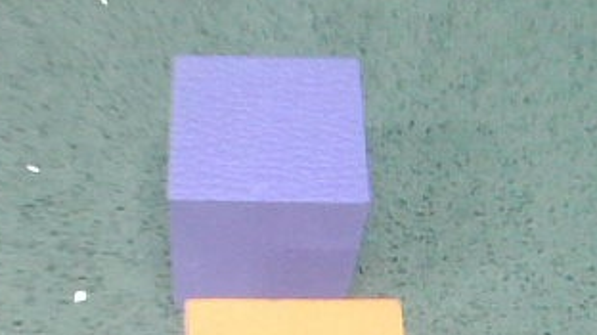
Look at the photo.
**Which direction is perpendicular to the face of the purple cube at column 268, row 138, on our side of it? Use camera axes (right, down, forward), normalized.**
(0.08, -0.66, -0.75)

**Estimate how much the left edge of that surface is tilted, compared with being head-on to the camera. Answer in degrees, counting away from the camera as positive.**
-4

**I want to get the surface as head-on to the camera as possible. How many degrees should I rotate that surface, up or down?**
Turn it 43 deg down

